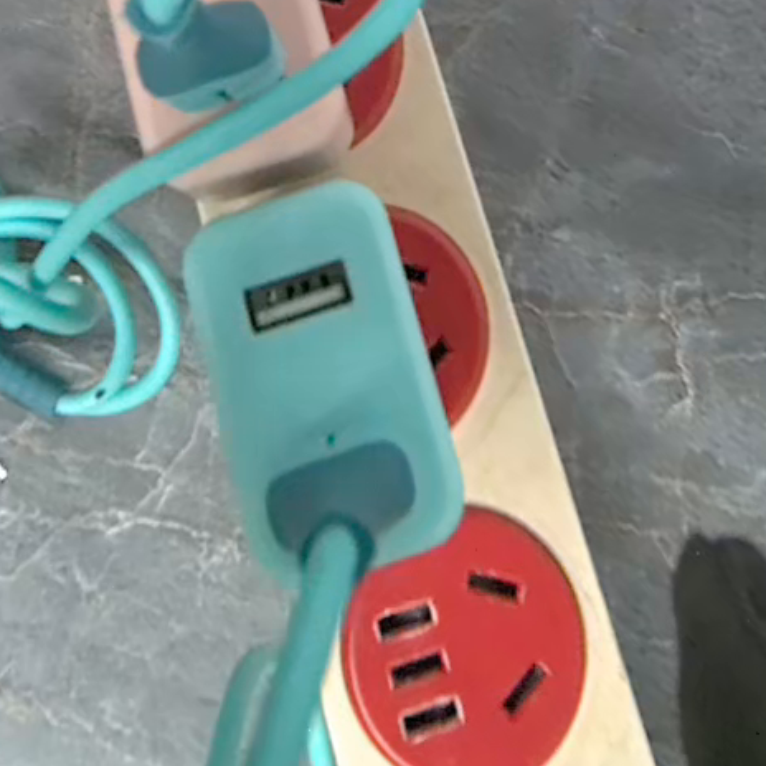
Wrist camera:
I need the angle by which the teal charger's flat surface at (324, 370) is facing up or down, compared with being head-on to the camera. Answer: 2 degrees down.
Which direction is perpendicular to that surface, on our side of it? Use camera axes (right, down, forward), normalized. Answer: x=0.03, y=0.05, z=-1.00
